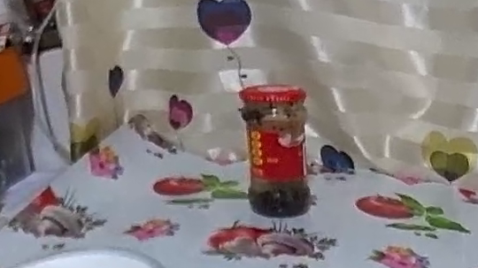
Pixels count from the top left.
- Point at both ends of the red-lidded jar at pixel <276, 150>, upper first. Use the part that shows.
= <270, 84> and <280, 217>
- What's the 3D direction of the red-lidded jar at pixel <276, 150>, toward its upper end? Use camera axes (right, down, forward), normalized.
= (-0.08, -0.97, -0.25)
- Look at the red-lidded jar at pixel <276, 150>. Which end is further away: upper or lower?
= Lower.
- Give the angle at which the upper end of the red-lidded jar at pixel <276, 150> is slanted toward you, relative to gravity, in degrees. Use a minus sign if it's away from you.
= 0
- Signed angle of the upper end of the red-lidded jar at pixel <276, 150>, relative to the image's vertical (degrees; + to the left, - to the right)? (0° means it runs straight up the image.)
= 4
